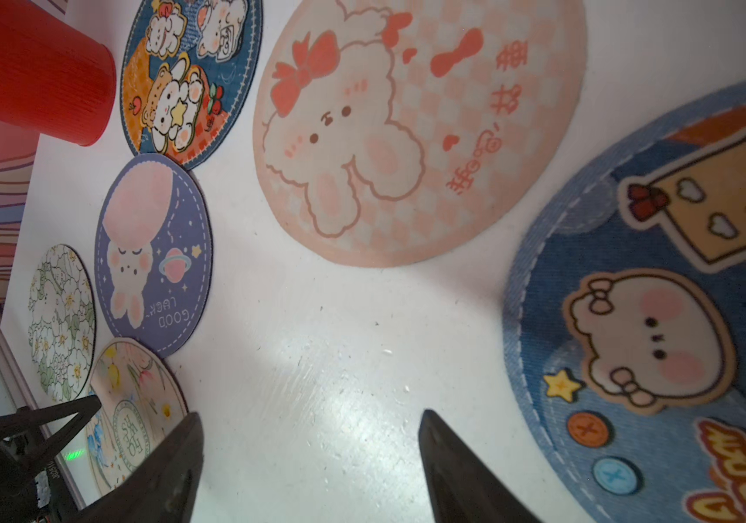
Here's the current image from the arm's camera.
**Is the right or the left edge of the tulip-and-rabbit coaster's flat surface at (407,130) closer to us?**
Right

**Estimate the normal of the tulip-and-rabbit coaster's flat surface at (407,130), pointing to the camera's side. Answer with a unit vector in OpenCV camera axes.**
[-0.30, -0.03, -0.95]

